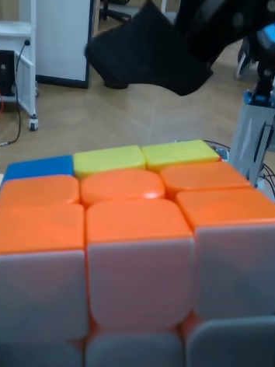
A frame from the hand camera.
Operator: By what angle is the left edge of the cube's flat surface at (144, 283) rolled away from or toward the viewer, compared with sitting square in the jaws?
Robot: 3° toward
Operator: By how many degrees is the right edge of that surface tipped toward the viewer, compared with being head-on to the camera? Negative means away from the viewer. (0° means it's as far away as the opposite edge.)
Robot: -8
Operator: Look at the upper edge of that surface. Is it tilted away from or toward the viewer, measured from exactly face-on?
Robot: toward
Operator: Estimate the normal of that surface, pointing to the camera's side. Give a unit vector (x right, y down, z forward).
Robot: (0.11, 0.30, -0.95)
